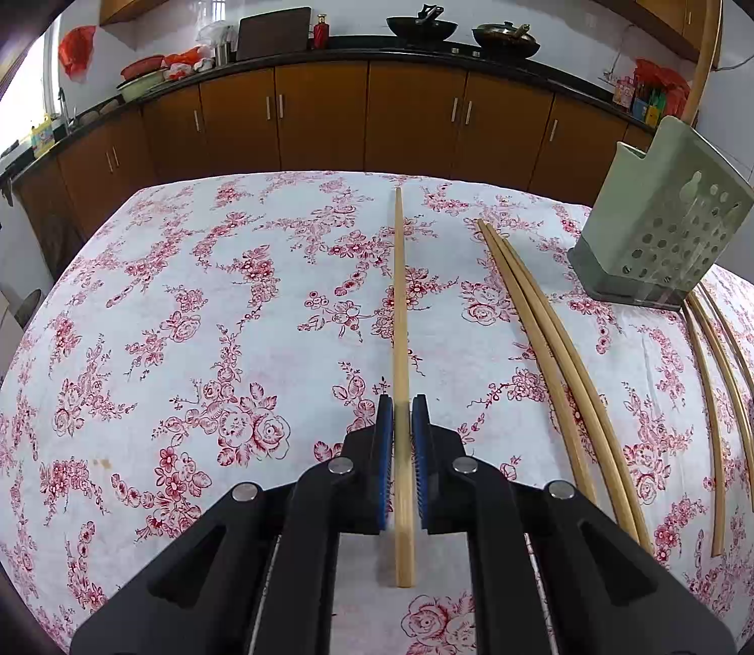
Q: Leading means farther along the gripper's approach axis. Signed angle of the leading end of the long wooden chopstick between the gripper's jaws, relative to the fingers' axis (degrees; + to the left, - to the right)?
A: 1
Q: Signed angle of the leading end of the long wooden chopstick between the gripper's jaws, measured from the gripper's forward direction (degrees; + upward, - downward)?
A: 36
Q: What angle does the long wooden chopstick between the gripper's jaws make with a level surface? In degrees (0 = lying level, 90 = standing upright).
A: 1 degree
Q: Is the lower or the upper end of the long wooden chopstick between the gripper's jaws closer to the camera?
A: lower
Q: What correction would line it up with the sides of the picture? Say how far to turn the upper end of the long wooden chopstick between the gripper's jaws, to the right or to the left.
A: turn it 1 degree right
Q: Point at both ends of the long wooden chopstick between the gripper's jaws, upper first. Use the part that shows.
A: (398,186) and (404,587)
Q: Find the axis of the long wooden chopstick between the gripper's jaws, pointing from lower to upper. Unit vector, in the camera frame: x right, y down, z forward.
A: (0.04, -0.78, 0.63)
